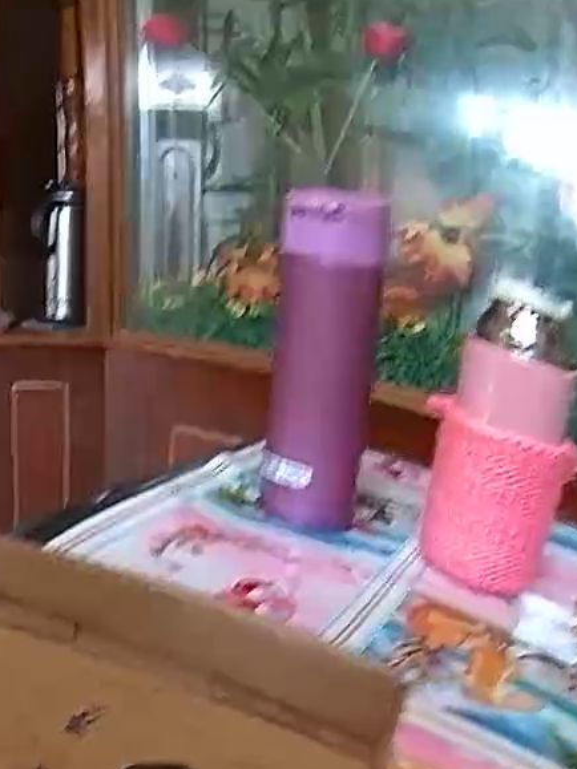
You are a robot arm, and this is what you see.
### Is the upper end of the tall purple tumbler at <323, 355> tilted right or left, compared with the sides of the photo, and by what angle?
5 degrees right

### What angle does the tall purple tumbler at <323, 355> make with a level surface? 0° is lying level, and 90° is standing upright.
89 degrees

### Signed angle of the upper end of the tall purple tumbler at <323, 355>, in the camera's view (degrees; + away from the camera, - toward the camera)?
-6

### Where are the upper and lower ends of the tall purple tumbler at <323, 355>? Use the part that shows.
<334, 185> and <302, 528>

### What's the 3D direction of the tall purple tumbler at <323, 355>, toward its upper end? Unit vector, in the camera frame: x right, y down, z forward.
(0.14, -0.98, -0.14)

